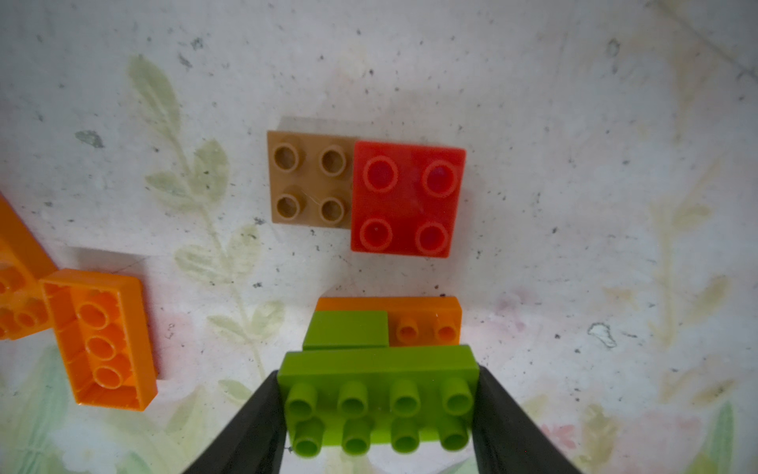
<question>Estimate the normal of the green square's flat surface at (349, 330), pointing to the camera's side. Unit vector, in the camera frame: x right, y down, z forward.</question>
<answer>(0.02, -0.93, -0.37)</answer>
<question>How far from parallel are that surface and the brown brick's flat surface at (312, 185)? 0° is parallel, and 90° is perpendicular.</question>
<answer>86°</answer>
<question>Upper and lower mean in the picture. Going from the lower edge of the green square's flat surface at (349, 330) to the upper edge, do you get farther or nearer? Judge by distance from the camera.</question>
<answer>farther</answer>
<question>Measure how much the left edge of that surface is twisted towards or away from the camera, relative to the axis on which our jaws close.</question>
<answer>0°</answer>
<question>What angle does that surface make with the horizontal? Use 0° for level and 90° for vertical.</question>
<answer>89°</answer>
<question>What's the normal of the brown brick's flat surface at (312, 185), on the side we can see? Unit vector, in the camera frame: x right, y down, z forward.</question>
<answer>(-0.02, 0.31, -0.95)</answer>
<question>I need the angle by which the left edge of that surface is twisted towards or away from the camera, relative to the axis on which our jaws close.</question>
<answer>2° away</answer>
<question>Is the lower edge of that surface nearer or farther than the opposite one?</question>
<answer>farther</answer>
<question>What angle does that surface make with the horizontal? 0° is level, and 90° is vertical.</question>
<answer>3°</answer>
